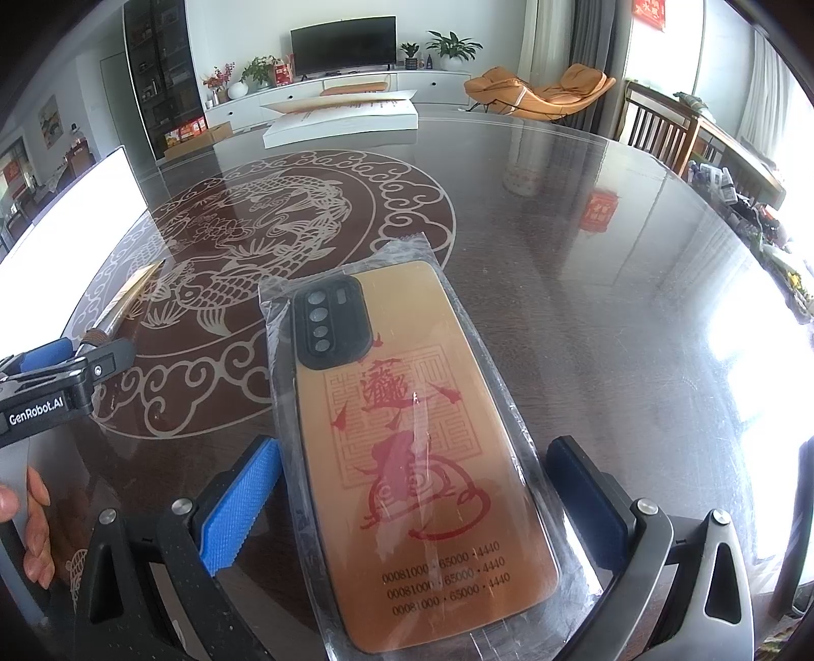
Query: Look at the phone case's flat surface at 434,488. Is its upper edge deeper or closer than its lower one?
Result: deeper
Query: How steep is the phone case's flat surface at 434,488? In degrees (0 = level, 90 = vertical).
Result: 2°
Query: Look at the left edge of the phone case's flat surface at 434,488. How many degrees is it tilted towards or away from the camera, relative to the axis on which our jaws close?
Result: away by 3°
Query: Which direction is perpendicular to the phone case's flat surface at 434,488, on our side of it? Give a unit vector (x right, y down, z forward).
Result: (-0.05, -0.60, -0.79)
